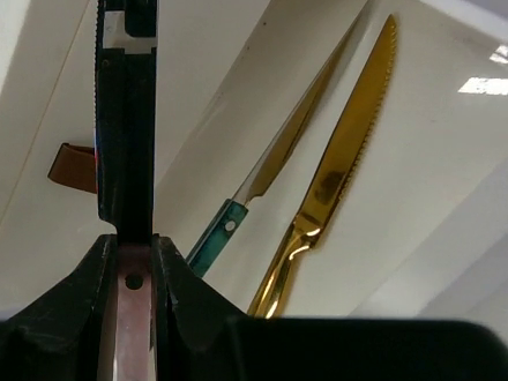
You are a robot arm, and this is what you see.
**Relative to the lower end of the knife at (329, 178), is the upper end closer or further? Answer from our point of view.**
closer

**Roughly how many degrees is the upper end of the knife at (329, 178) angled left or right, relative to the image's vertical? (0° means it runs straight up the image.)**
25° right

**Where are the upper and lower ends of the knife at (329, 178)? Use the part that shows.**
(403, 18) and (262, 321)

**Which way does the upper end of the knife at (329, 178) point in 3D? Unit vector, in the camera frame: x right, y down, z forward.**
(0.37, -0.90, -0.23)

